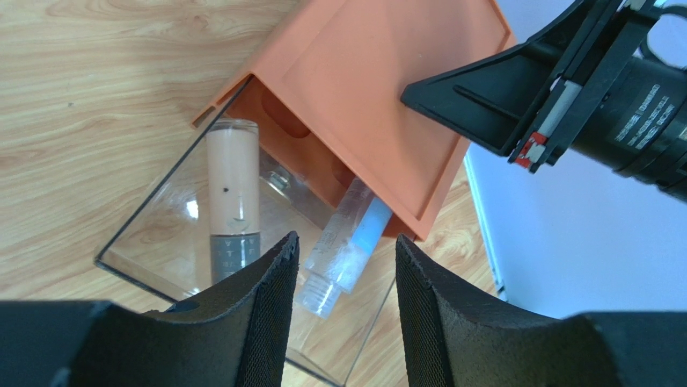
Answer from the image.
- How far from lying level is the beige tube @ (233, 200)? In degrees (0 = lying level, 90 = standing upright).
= 9 degrees.
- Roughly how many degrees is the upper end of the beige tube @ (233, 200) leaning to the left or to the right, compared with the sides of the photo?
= 0 degrees.
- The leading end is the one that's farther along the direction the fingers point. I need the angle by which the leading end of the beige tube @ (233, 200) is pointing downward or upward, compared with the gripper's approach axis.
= 48 degrees up.
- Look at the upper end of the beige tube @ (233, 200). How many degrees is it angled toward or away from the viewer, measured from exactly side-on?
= 9 degrees toward.
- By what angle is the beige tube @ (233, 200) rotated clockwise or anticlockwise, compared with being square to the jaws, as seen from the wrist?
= 2 degrees clockwise.
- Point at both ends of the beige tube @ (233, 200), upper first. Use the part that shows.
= (233, 119) and (234, 281)
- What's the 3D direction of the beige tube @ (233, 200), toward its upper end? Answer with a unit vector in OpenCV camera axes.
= x=0.03, y=-0.99, z=-0.12
